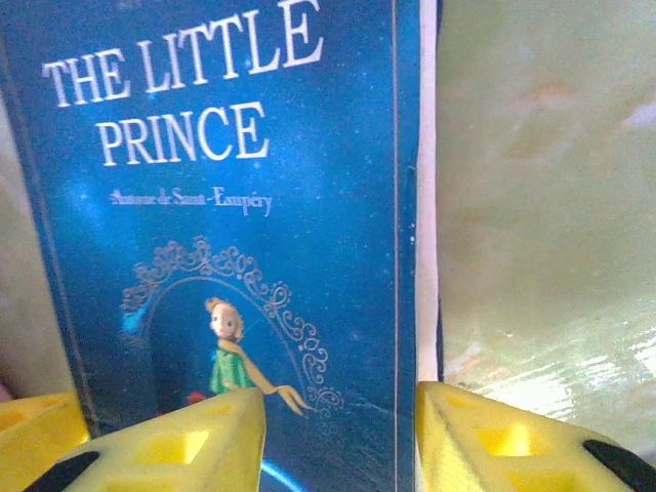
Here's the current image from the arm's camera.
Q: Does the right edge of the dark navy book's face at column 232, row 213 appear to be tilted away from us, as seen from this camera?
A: No.
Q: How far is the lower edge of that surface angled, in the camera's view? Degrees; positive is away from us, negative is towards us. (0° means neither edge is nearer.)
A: 12
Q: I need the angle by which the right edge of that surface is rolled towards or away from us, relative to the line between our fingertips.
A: 23° towards.
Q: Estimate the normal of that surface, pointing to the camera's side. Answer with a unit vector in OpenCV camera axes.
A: x=-0.41, y=0.23, z=-0.88
